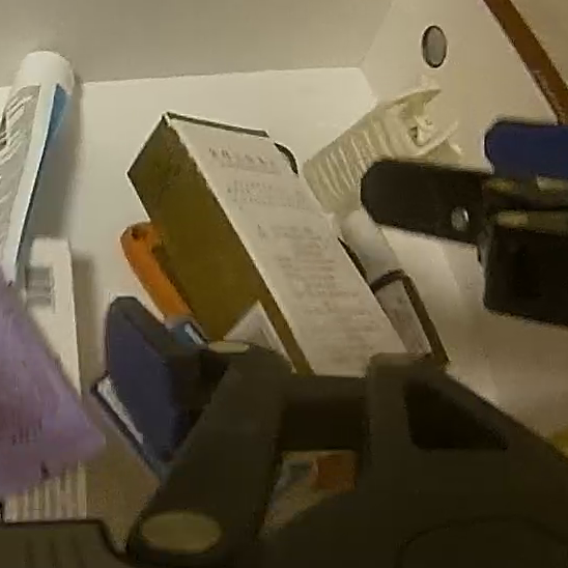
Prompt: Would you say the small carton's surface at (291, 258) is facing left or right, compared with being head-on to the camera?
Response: Right

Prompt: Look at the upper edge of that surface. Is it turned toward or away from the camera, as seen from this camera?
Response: Away

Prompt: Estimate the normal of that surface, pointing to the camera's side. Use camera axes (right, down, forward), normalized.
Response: (0.54, -0.62, -0.56)

